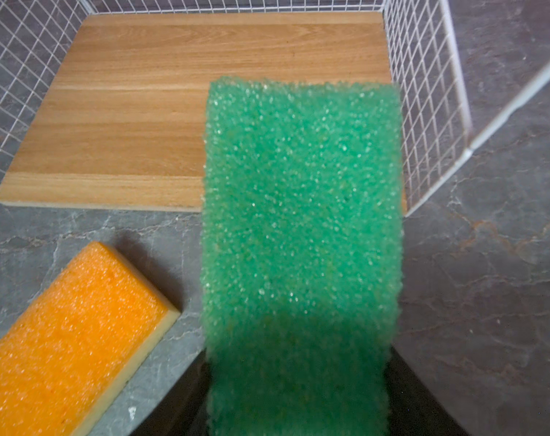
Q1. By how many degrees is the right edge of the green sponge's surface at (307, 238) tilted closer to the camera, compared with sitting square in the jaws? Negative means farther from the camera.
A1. 4

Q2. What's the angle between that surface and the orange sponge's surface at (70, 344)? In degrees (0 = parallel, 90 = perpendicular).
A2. 16 deg

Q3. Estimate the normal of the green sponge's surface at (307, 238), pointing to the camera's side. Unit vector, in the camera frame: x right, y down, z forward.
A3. [-0.14, -0.05, -0.99]

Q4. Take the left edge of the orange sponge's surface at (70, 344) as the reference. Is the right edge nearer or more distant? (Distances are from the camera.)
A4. nearer

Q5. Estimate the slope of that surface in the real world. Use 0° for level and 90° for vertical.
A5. 0 deg

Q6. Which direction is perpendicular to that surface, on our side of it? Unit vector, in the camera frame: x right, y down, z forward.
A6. [-0.11, -0.32, -0.94]

